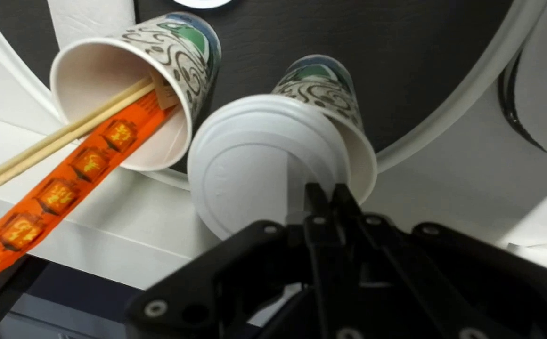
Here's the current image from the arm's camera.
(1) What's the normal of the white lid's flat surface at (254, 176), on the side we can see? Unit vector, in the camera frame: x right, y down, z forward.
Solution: (-0.14, 0.47, -0.87)
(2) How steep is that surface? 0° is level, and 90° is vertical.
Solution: 16 degrees
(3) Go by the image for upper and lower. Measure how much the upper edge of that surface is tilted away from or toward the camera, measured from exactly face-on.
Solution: Toward the camera by 30 degrees
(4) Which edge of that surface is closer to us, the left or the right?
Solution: The right edge
